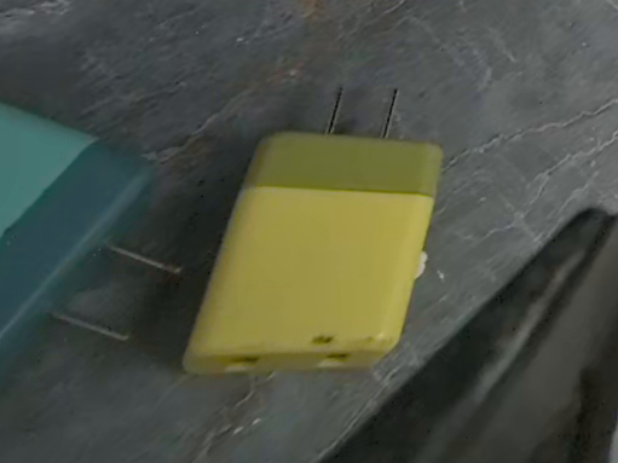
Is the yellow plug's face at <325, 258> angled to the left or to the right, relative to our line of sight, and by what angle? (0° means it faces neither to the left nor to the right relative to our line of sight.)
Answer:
7 degrees right
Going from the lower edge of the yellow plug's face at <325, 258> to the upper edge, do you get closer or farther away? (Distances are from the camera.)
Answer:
Farther away
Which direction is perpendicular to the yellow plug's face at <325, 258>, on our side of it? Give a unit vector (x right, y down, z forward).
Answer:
(0.12, -0.19, -0.97)
